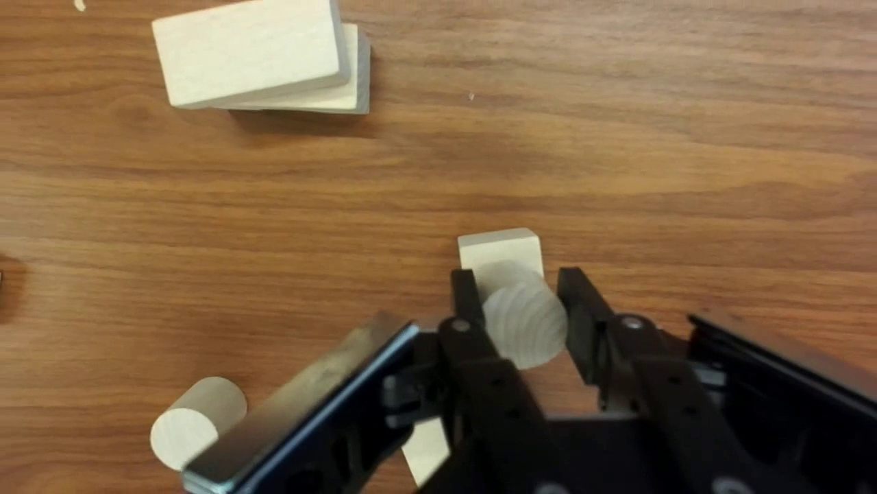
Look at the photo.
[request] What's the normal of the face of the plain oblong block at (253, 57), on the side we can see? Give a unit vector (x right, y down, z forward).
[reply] x=-0.07, y=0.19, z=-0.98
